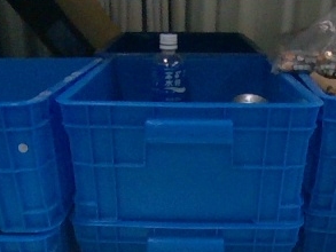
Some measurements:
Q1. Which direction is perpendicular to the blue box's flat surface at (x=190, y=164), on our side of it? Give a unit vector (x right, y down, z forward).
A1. (-0.03, 0.29, -0.96)

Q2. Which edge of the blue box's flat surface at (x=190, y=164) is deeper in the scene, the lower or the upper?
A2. The lower edge.

